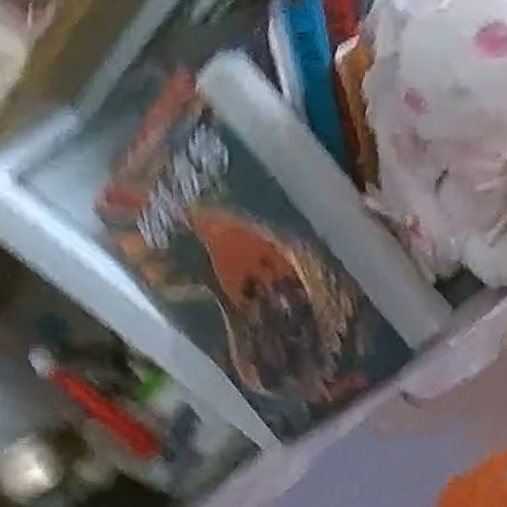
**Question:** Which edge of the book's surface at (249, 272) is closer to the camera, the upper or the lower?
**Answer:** the upper edge

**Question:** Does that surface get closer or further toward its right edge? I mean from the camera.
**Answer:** closer

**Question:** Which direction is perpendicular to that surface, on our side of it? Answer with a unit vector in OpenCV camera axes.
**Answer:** [-0.65, 0.38, -0.66]

